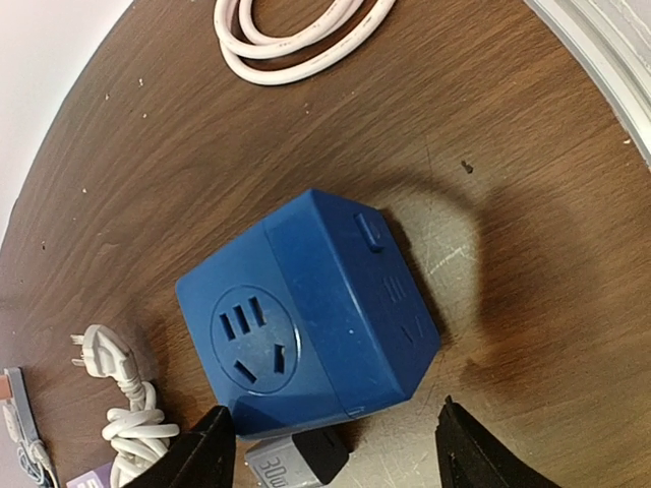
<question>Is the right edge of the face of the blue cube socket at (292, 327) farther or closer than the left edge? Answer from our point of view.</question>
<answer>closer</answer>
